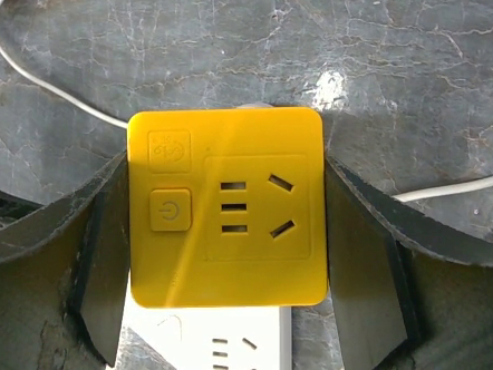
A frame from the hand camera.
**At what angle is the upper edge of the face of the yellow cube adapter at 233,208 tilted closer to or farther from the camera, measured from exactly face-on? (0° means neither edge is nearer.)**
closer to the camera by 9°

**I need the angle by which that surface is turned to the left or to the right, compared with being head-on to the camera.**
to the left by 2°

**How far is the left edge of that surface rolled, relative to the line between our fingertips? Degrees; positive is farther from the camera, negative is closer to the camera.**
2

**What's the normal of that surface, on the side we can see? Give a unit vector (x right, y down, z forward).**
x=0.00, y=0.10, z=-1.00

